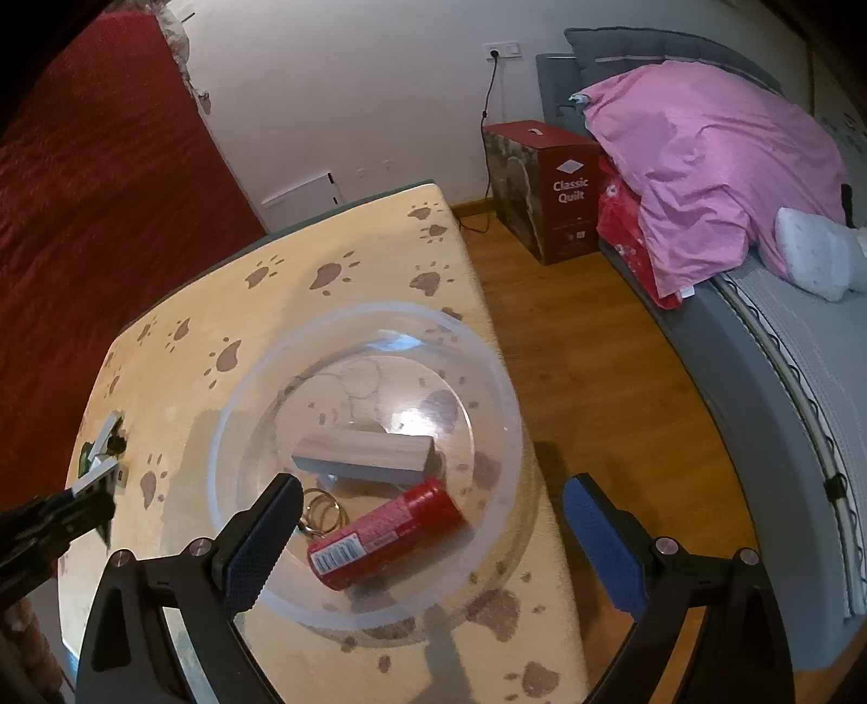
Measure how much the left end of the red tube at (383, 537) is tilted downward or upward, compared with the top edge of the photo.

down by 30°

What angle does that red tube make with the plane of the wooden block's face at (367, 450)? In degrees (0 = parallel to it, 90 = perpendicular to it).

14°

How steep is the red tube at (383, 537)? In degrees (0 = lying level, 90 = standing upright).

1°

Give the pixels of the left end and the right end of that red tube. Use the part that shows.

(314, 574) and (450, 496)

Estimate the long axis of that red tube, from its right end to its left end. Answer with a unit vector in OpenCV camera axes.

(-0.84, 0.53, -0.15)

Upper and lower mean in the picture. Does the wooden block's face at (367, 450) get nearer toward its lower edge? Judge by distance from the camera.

yes

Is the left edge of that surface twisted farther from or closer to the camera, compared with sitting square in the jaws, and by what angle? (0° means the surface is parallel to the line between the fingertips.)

farther by 7°

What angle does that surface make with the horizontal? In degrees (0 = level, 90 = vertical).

18°

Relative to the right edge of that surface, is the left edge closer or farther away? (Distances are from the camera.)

farther away

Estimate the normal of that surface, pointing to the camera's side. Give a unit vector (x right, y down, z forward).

(-0.12, -0.81, -0.58)

